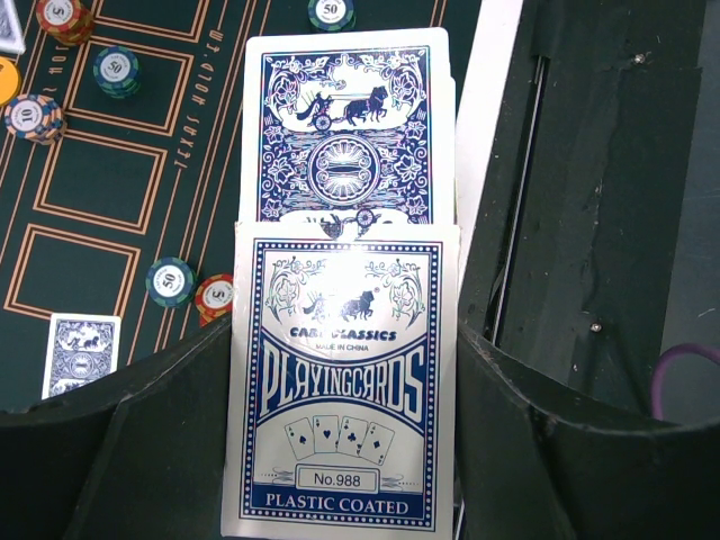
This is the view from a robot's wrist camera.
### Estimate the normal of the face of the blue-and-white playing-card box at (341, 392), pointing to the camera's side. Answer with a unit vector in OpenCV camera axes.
(-0.08, -0.13, -0.99)

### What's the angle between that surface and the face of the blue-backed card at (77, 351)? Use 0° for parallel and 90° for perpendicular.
4 deg

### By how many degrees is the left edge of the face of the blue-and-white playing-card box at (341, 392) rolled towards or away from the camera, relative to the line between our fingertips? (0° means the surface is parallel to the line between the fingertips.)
4 deg away

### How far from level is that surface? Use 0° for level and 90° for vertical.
4 deg

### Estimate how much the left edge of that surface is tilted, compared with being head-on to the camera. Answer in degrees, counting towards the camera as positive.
-7

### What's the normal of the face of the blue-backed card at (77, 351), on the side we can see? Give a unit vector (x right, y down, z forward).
(-0.02, -0.10, -0.99)

